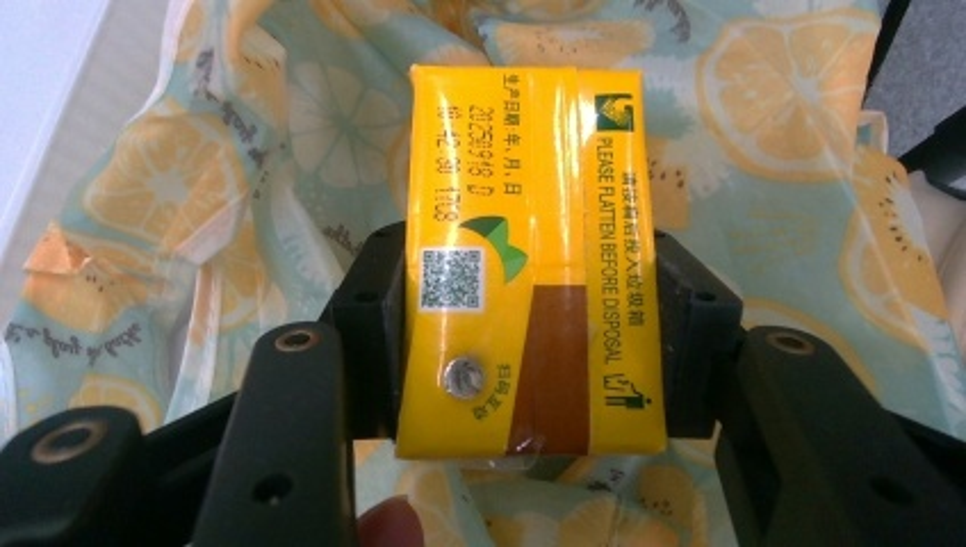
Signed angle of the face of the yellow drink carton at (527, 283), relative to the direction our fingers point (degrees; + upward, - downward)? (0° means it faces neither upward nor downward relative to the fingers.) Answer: 30
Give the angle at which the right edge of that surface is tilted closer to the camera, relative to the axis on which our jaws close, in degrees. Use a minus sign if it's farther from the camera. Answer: -1
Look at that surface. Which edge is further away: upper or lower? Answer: Upper
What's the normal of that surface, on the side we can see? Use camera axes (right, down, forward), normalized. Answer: x=0.02, y=-0.22, z=-0.97
